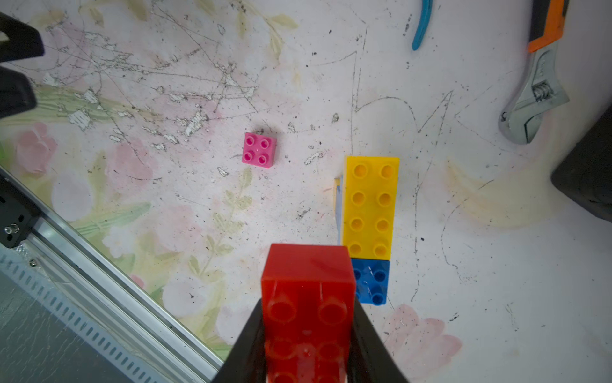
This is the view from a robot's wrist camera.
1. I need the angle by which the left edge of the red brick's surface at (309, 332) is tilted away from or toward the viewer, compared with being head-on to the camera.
2 degrees away from the viewer
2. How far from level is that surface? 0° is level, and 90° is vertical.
2 degrees
